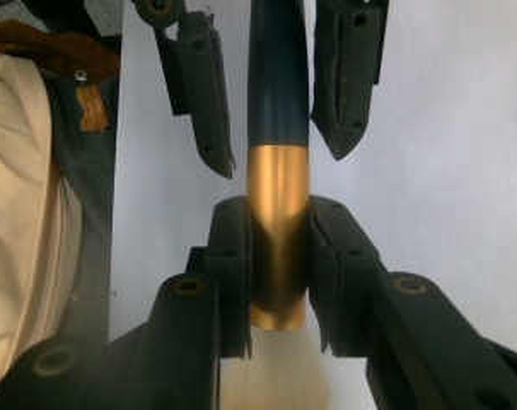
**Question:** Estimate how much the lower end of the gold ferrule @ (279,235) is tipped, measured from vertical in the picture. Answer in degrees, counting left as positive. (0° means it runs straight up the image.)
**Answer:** 0

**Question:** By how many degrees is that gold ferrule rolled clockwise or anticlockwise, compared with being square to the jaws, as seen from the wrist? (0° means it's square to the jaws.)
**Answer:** anticlockwise by 1°

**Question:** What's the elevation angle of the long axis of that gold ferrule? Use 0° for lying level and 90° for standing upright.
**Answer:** 6°

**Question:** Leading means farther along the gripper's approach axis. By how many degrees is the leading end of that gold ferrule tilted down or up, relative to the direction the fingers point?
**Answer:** up by 69°

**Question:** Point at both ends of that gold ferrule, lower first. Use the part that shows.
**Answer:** (280,329) and (278,145)

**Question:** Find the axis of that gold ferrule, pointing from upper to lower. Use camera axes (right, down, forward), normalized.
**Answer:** [0.01, 1.00, -0.05]

